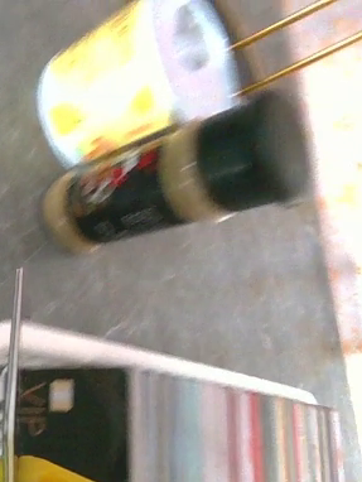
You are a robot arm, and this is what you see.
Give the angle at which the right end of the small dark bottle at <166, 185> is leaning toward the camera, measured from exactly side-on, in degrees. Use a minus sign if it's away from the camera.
31
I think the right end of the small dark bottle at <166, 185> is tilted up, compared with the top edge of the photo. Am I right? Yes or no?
yes
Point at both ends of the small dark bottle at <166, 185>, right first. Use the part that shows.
<306, 140> and <46, 223>
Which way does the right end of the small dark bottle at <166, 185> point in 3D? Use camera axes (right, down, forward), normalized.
(0.85, -0.18, -0.49)
